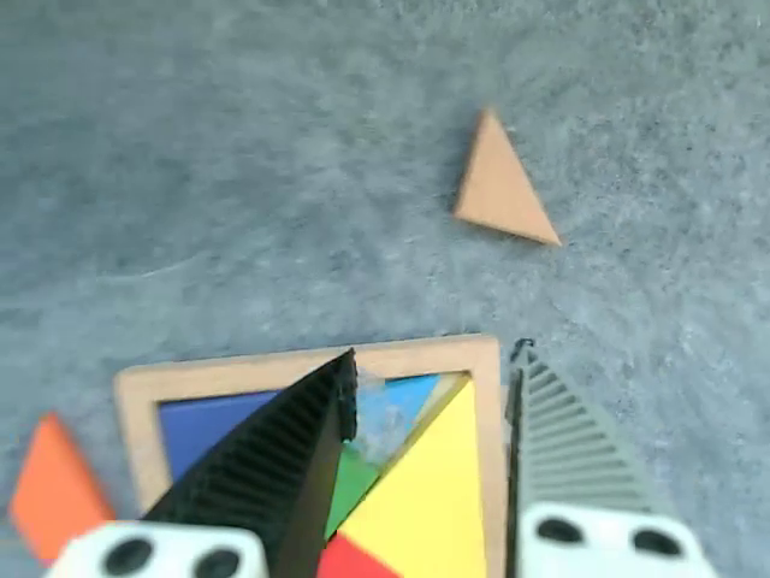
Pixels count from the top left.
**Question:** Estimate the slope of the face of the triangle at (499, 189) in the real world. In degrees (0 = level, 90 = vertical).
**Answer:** 1 deg.

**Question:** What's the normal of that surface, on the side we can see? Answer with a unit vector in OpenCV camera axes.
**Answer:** (0.05, 0.19, -0.98)

